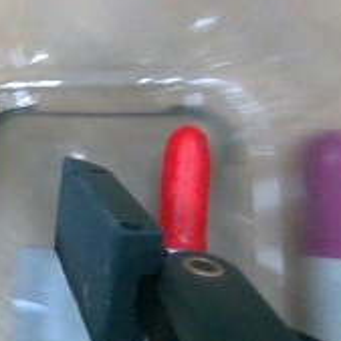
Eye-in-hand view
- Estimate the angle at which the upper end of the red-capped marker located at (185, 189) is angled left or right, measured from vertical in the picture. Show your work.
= Ends: upper (187, 126); lower (184, 252)
Result: 1 degree right
